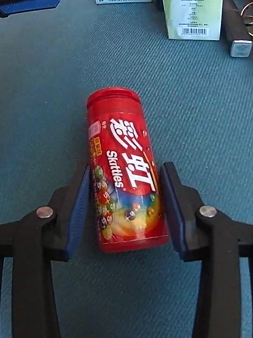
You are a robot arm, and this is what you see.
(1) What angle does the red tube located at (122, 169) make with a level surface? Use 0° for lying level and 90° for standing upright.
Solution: 0 degrees
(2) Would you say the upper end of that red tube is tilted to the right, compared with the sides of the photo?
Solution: no
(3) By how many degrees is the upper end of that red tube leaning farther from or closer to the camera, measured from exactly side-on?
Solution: farther by 21 degrees
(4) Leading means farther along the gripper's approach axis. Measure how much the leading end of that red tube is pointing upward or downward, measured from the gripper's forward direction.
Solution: up by 42 degrees
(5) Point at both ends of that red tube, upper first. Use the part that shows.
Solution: (110, 87) and (134, 249)
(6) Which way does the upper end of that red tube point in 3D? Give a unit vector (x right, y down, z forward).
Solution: (-0.15, -0.94, 0.31)
